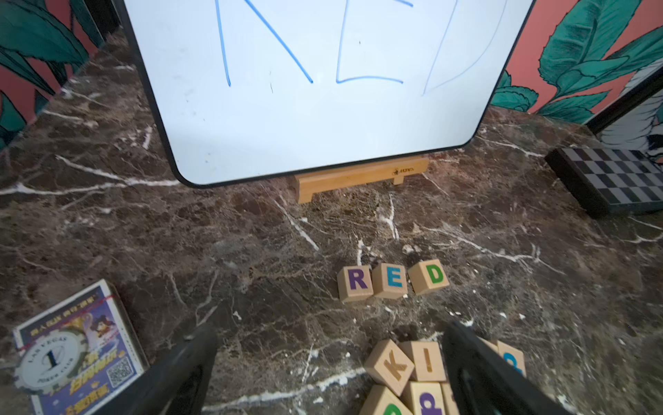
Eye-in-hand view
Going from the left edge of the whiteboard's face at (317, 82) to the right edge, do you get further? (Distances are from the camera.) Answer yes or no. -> Yes
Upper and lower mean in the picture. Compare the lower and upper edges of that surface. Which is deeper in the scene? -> Lower
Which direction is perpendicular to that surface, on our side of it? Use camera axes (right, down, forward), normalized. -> (0.41, 0.58, -0.70)
